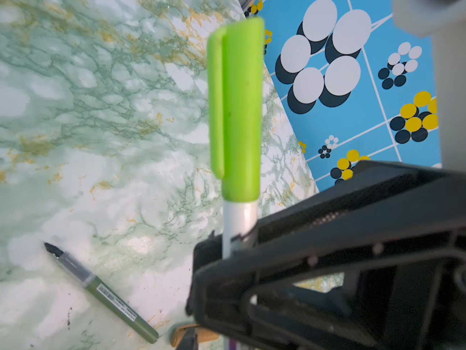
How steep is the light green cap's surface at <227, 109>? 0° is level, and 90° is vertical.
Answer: 70 degrees
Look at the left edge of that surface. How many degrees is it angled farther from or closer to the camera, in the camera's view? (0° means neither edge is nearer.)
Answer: farther by 17 degrees
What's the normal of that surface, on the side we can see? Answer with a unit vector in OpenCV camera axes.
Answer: (-0.26, 0.16, -0.95)
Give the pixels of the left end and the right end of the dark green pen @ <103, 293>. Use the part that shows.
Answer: <45, 241> and <156, 340>
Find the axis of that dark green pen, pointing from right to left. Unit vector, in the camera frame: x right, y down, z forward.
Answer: (-0.62, -0.76, -0.21)
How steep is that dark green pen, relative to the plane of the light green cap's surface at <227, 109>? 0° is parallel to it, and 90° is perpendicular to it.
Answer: 14 degrees
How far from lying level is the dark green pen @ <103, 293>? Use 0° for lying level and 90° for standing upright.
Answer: 2 degrees
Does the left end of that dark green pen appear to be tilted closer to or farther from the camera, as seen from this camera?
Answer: closer
